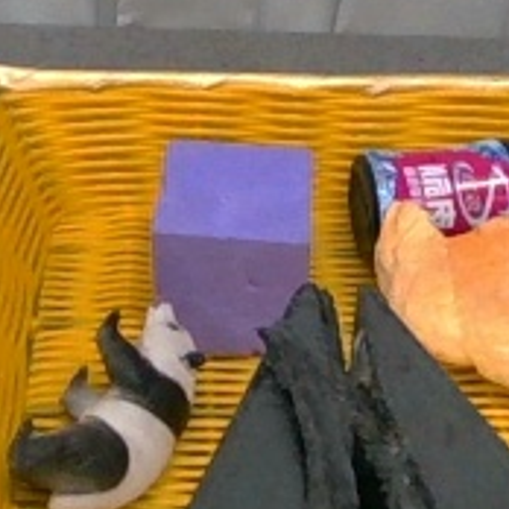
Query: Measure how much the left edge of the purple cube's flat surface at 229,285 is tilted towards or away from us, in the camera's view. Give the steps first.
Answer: Normal (right, down, forward): x=-0.04, y=0.67, z=-0.74
Result: 4 deg away from us
